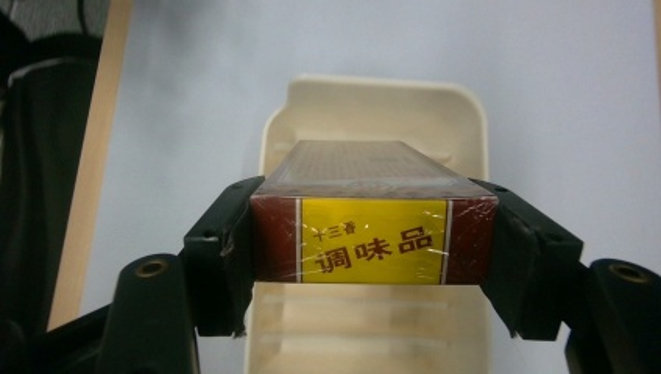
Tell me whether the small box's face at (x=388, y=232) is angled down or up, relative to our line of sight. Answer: Down
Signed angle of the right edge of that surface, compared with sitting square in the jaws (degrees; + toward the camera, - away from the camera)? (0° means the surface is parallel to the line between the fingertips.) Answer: -1
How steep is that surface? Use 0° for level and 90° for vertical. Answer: 23 degrees
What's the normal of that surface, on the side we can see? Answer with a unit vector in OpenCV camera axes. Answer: x=0.03, y=0.27, z=-0.96
